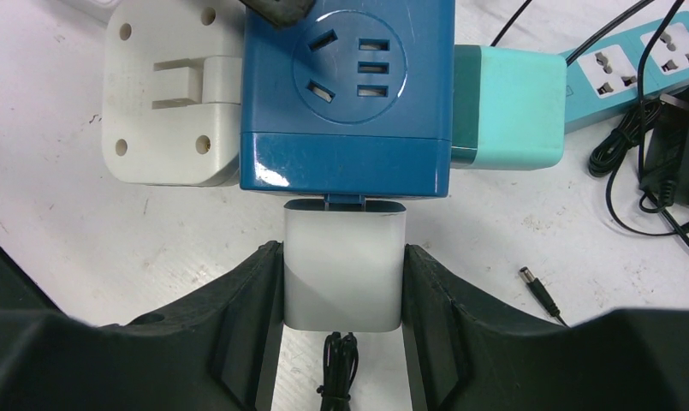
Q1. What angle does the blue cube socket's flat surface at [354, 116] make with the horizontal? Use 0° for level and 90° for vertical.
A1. 15 degrees

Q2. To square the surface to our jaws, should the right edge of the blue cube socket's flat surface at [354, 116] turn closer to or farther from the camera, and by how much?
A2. Turn it farther from the camera by 1 degree

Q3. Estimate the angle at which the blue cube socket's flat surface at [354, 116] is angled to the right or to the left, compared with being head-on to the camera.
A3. 0 degrees

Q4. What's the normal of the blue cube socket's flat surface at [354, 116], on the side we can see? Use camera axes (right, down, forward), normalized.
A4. [-0.02, 0.03, -1.00]

